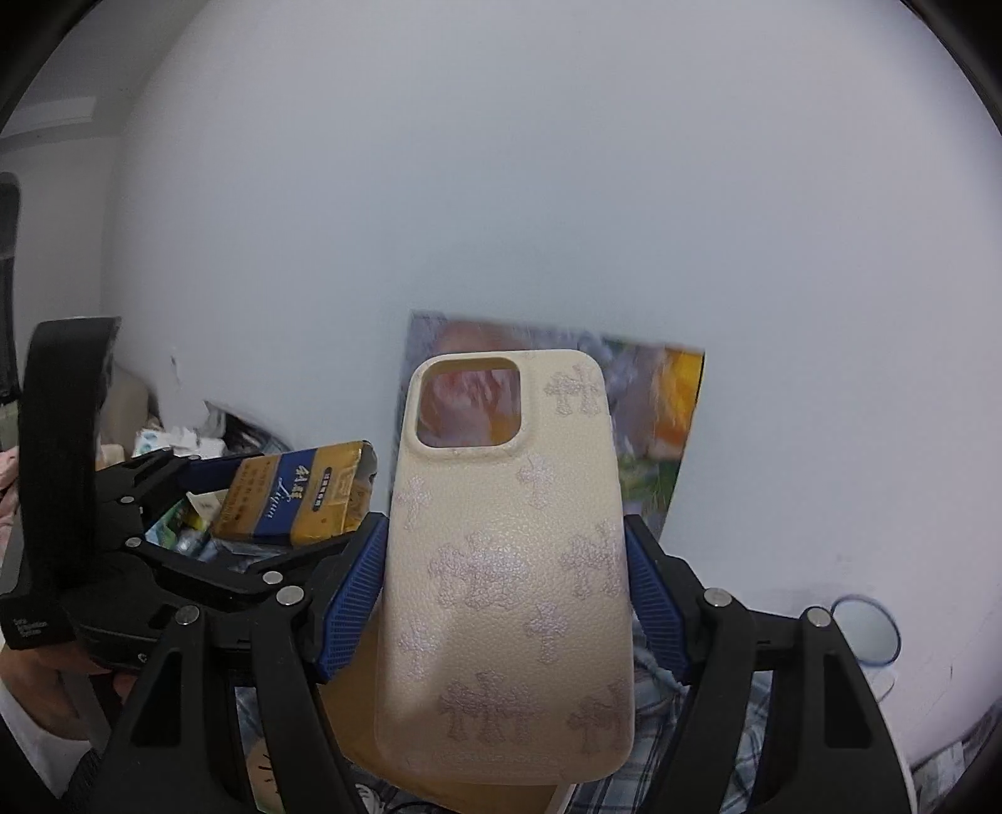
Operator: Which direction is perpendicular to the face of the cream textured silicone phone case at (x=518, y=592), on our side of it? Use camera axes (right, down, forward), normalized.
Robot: (-0.14, -0.56, -0.82)
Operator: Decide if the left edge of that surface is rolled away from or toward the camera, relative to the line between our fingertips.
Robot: Away from the camera
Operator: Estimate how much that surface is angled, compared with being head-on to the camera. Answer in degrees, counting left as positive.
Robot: 6
